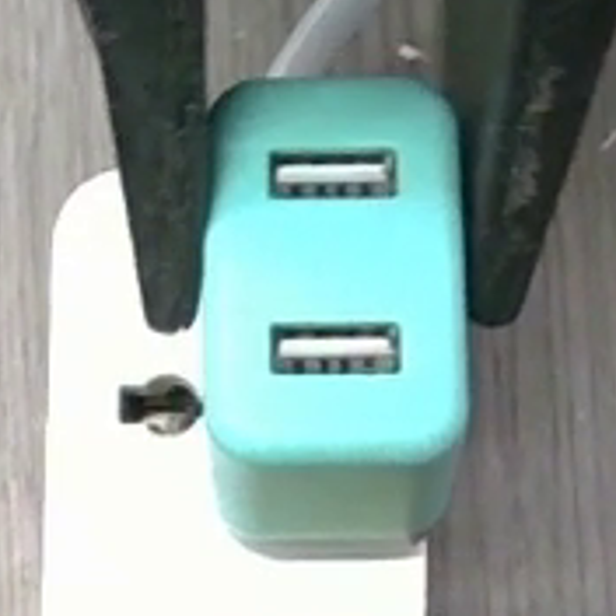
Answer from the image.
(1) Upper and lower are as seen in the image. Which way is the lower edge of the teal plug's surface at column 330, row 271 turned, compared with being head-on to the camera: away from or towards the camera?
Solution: Towards the camera
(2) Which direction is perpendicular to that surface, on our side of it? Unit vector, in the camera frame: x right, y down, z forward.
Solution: (-0.01, -0.36, -0.93)
